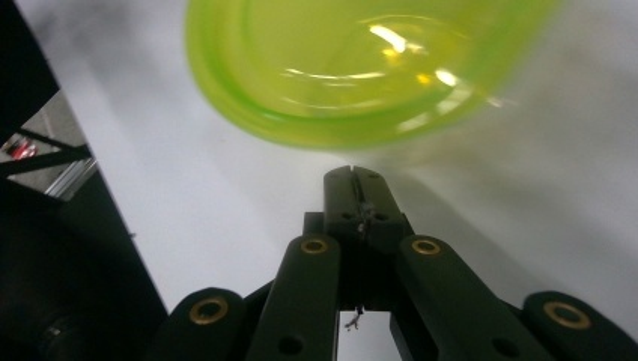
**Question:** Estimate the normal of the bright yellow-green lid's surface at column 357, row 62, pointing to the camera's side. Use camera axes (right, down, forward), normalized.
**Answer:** (-0.35, -0.26, -0.90)

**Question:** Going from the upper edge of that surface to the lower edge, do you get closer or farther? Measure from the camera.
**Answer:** Closer.

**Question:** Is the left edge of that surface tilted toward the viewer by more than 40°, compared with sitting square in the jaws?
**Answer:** No.

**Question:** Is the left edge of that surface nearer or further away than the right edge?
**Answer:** Further away.

